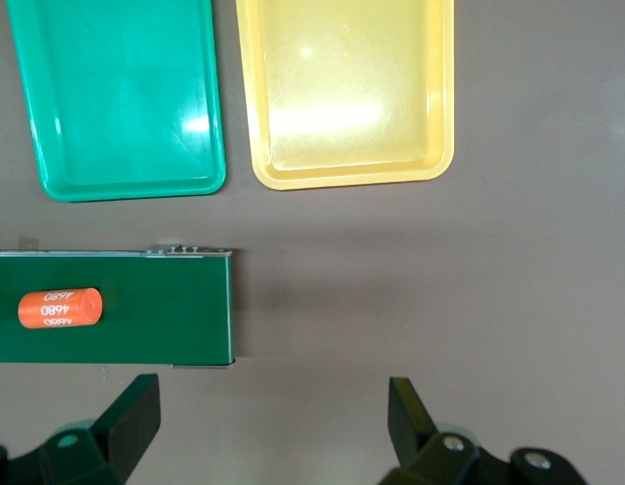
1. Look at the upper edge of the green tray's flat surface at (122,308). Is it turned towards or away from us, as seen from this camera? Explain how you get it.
Normal (right, down, forward): x=0.02, y=0.18, z=-0.98
Result: towards
